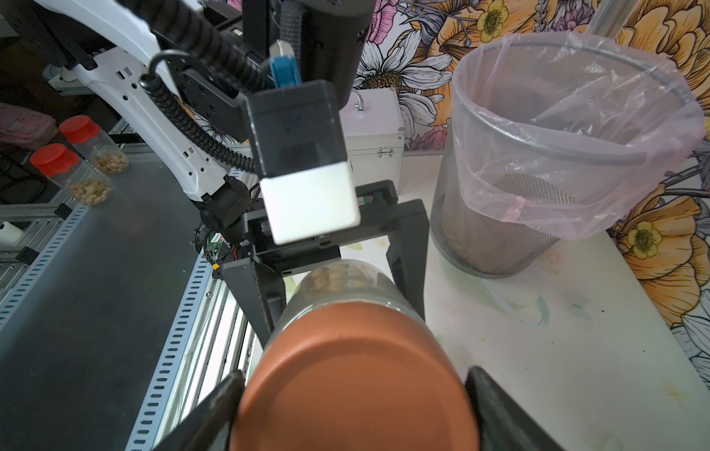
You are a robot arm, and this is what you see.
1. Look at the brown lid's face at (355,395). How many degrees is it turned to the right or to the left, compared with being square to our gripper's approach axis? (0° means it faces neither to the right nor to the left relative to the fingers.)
1° right
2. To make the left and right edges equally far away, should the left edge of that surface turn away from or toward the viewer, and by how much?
turn it 1° away from the viewer
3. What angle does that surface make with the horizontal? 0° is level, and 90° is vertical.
39°
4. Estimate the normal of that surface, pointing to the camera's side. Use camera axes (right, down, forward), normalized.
(0.01, 0.05, -1.00)
